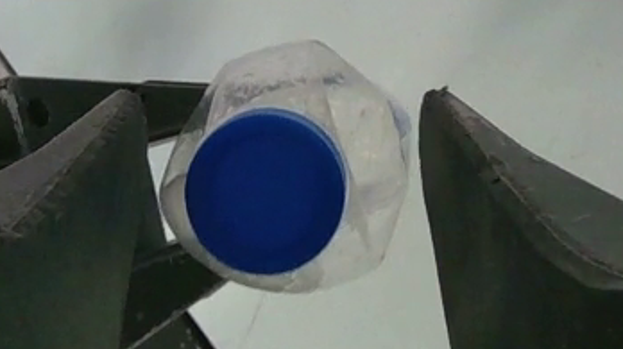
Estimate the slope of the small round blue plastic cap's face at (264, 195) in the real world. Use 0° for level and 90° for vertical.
27 degrees
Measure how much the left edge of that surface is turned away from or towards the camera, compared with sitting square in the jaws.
away from the camera by 9 degrees
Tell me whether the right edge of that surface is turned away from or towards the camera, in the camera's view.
towards the camera
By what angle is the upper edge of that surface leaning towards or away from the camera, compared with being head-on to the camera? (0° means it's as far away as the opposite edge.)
towards the camera by 6 degrees
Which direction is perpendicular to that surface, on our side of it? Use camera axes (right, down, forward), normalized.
(-0.13, 0.08, -0.99)
